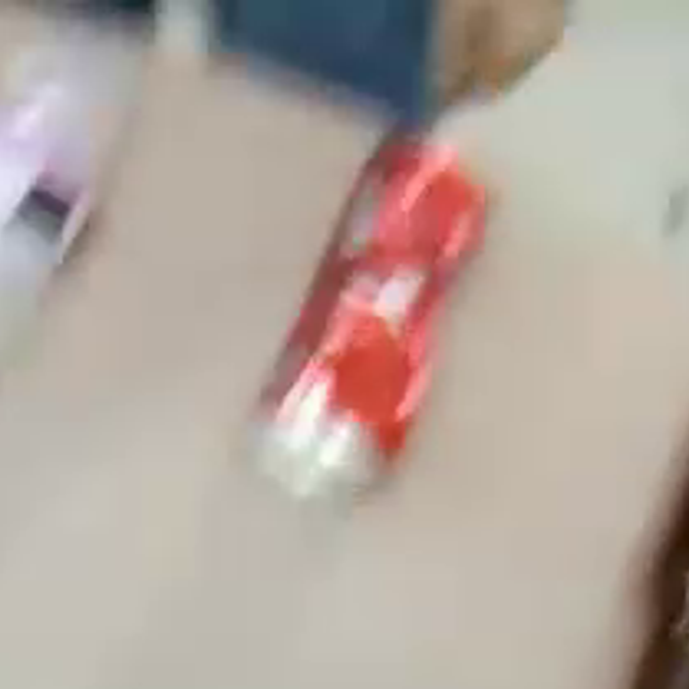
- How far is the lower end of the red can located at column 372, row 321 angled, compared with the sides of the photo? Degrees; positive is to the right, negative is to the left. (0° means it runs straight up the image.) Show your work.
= Ends: lower column 300, row 495; upper column 442, row 147
Result: -22
